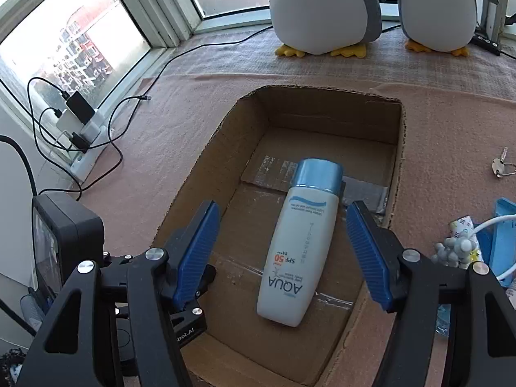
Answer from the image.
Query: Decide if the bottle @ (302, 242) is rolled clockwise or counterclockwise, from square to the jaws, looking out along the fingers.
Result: Clockwise
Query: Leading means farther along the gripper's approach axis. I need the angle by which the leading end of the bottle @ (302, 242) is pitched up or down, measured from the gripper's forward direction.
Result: 47° up
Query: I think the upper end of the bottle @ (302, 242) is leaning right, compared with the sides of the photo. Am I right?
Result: Yes
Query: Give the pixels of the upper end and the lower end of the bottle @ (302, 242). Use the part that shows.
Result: (324, 159) and (277, 323)
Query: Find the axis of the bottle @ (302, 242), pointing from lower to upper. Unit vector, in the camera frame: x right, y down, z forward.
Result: x=0.32, y=-0.92, z=0.24
